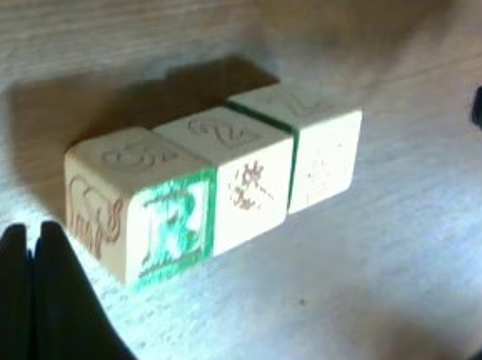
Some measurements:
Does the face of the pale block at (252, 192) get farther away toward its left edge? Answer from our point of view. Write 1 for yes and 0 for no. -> 0
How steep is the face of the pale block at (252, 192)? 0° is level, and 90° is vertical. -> 1 degree
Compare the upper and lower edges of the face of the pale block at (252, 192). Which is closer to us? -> The upper edge
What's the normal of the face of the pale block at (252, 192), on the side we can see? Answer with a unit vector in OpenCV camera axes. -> x=0.73, y=0.37, z=-0.57
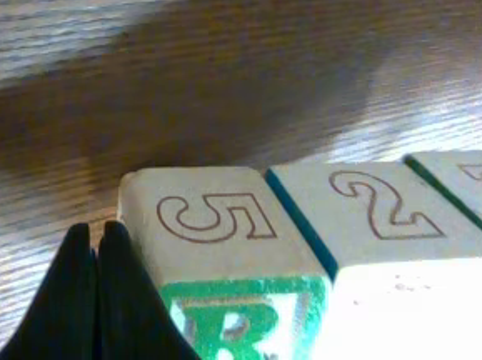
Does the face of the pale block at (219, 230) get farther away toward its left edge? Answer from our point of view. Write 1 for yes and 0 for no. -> 0
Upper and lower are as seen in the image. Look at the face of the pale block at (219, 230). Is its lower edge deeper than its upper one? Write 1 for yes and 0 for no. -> 0
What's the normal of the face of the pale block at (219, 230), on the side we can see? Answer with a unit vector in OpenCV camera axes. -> x=0.14, y=-0.81, z=-0.56
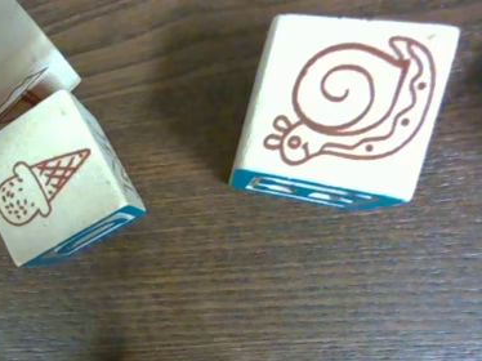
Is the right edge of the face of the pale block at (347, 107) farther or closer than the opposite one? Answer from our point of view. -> Farther
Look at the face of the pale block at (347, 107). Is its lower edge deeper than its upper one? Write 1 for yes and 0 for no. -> 0
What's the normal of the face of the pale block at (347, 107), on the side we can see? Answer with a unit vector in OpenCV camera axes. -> x=0.09, y=-0.12, z=-0.99
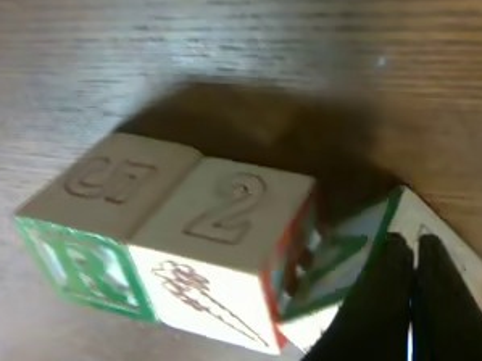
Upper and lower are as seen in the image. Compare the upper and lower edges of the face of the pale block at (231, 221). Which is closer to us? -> The lower edge
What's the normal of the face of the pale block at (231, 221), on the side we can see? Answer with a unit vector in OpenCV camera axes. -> x=-0.19, y=-0.69, z=-0.70
